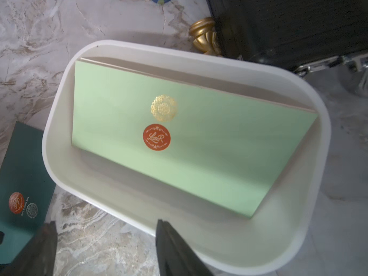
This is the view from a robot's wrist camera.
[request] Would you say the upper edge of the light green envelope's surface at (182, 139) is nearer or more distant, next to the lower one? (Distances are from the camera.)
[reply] nearer
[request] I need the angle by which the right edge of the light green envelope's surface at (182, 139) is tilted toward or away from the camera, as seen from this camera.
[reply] 5 degrees toward
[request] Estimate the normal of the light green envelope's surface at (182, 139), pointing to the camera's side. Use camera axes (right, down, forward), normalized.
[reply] [-0.08, 0.37, -0.93]
